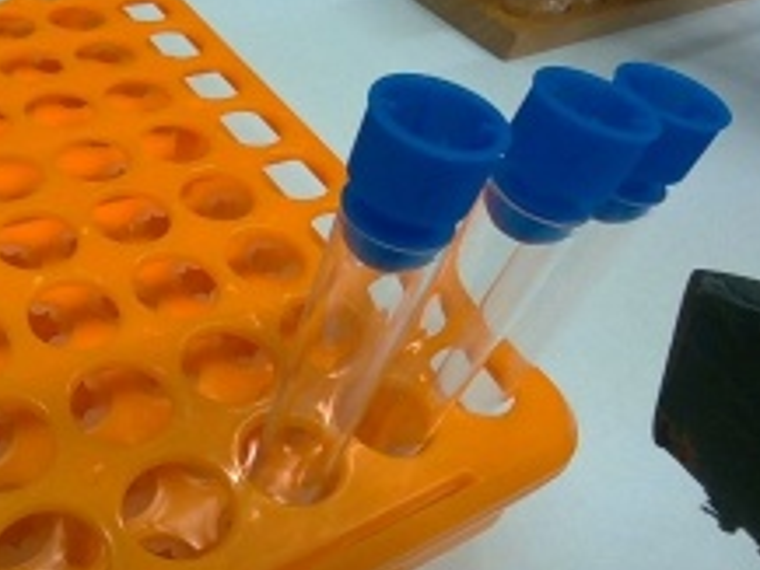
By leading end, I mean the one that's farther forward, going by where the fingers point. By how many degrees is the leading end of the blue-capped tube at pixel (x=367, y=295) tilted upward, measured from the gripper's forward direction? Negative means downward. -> -58
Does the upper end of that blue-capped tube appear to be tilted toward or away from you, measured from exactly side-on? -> Toward.
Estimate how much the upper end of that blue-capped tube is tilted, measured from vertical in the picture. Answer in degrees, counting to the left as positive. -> -22
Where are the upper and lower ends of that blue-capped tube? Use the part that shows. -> (x=451, y=84) and (x=283, y=502)
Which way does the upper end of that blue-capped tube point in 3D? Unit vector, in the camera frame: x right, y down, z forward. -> x=0.26, y=-0.63, z=-0.73
